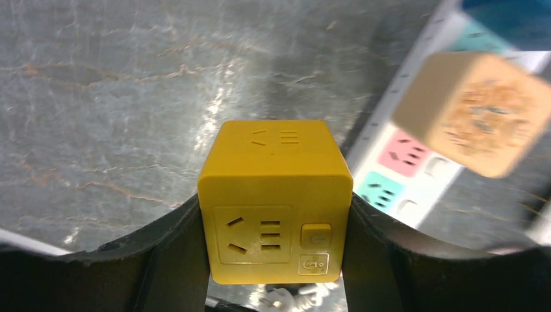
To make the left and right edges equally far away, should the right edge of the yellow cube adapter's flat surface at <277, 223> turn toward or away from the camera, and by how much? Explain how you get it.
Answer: Normal (right, down, forward): [0.00, 0.42, -0.91]
Result: turn it toward the camera by 1°
